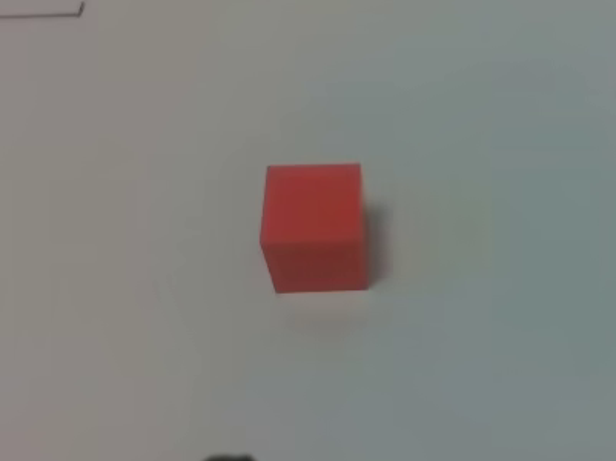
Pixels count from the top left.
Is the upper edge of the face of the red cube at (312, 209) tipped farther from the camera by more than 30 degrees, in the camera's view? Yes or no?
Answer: Yes.
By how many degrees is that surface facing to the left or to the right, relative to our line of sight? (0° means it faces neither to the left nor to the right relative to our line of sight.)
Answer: 11 degrees left.
